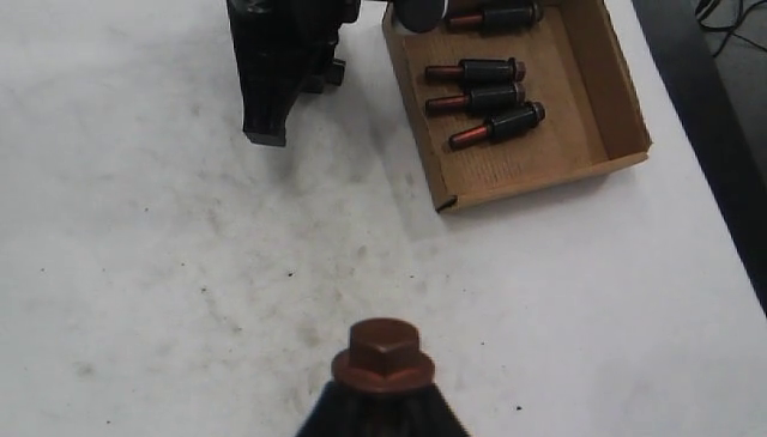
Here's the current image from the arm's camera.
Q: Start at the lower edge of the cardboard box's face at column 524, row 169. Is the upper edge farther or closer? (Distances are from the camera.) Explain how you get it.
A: Normal (right, down, forward): [0.21, -0.23, -0.95]
Result: Farther.
